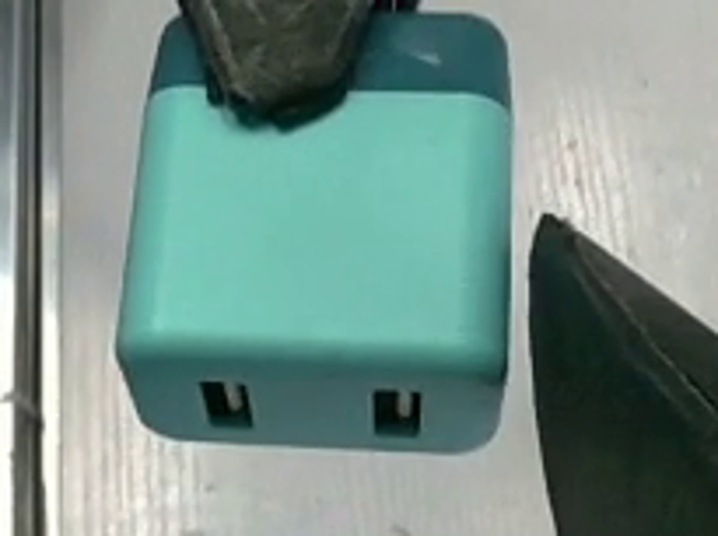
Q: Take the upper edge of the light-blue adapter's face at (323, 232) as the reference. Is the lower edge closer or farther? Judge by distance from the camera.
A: Closer.
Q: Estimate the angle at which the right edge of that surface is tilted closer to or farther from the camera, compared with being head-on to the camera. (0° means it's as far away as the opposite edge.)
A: 3° closer to the camera.
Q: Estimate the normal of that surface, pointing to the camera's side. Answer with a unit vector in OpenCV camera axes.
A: (-0.02, -0.40, -0.92)
